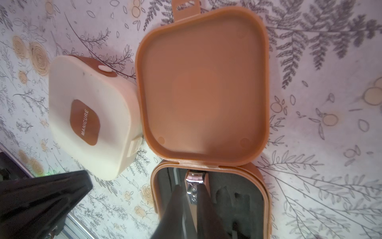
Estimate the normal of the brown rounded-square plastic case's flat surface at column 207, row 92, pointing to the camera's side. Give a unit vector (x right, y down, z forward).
x=-0.29, y=0.18, z=-0.94
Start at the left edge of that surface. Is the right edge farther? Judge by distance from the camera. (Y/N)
N
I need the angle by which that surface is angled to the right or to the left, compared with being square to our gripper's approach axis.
18 deg left.
